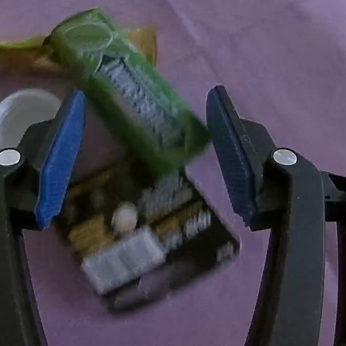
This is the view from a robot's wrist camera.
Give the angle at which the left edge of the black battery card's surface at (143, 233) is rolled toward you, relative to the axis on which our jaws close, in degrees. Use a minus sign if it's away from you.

-1

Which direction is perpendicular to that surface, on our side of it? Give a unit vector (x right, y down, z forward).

(0.07, -0.10, -0.99)

